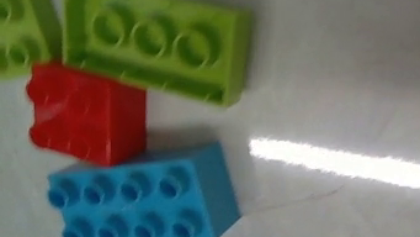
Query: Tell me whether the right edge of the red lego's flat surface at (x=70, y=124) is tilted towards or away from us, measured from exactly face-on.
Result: Towards
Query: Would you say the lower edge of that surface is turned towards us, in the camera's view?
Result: No
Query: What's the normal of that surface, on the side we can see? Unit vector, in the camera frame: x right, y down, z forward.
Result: (-0.46, 0.20, -0.86)
